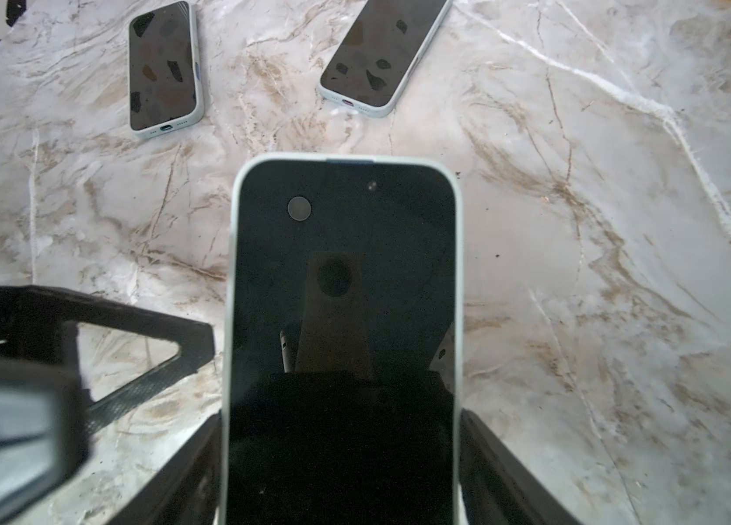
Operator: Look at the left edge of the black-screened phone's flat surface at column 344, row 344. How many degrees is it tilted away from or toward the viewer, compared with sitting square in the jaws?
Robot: 2° toward.
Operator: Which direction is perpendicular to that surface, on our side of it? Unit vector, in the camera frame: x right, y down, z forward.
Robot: [0.12, -0.05, -0.99]
